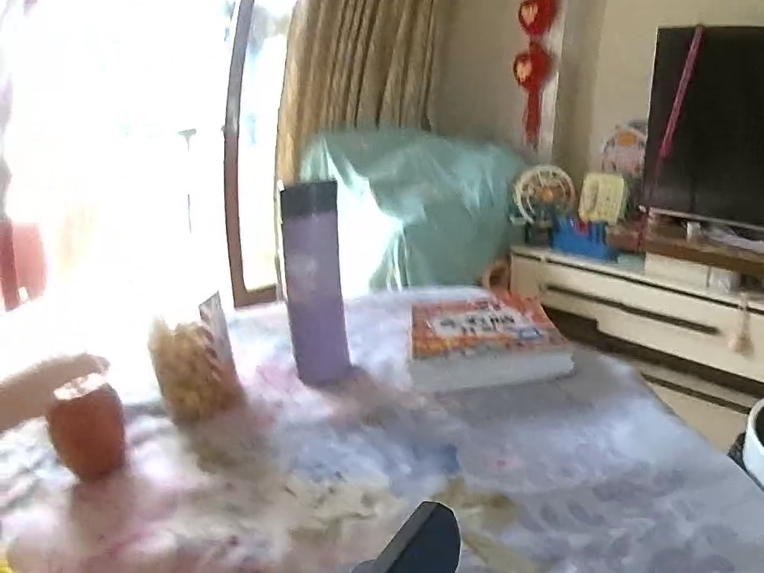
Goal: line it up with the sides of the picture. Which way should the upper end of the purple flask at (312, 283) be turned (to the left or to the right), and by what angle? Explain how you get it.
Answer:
Ends: upper (308, 182); lower (325, 384)
Result: turn it to the right by 5°
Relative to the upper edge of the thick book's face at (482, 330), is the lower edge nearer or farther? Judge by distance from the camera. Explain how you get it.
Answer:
Normal (right, down, forward): [-0.07, -0.96, -0.27]
Result: nearer
